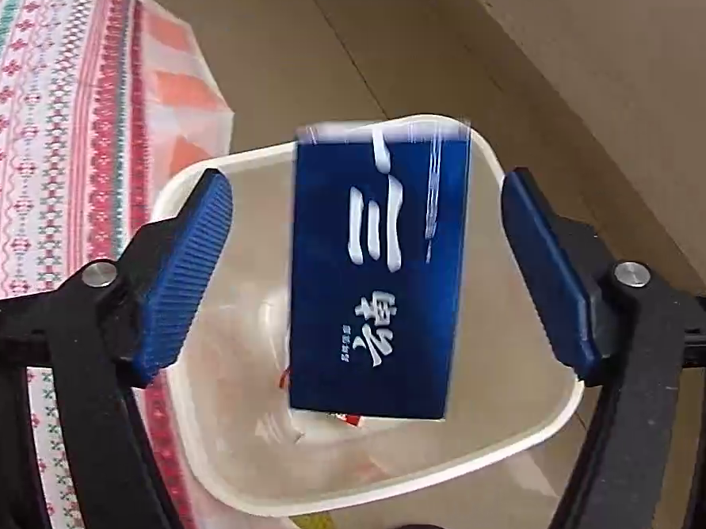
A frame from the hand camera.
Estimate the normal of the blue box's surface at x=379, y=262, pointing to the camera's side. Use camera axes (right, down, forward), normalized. (-0.12, 0.09, -0.99)
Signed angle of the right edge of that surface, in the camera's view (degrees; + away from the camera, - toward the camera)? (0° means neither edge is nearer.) -4
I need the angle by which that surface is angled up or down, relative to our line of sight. 5° down
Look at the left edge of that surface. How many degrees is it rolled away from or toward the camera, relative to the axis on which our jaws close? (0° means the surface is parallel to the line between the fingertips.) 5° away from the camera
